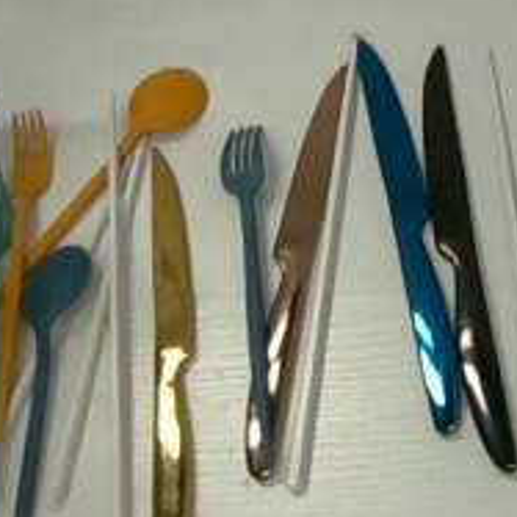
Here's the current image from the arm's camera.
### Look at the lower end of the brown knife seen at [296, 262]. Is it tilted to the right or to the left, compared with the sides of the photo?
Left.

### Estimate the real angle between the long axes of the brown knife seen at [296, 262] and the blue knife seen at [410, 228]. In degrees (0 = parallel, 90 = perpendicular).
18°.

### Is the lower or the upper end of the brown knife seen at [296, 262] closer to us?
Lower.

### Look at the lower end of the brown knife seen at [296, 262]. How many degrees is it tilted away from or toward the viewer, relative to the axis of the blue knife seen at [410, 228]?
Away by 4°.

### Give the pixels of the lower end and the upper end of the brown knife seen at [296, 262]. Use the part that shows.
[257, 479] and [332, 64]

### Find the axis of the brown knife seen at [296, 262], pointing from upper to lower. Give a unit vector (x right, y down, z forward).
x=-0.19, y=0.92, z=-0.35

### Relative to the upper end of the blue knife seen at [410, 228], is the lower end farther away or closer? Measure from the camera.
Closer.

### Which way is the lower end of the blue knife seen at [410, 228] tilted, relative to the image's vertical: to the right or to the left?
Right.

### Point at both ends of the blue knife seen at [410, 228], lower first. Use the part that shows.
[454, 432] and [370, 40]

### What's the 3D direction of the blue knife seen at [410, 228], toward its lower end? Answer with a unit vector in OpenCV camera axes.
x=0.11, y=0.90, z=-0.43

